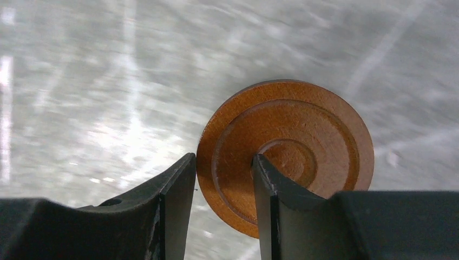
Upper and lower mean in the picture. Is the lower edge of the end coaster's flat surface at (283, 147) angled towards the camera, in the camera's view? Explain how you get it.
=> Normal (right, down, forward): x=-0.07, y=0.28, z=-0.96
Result: Nope.
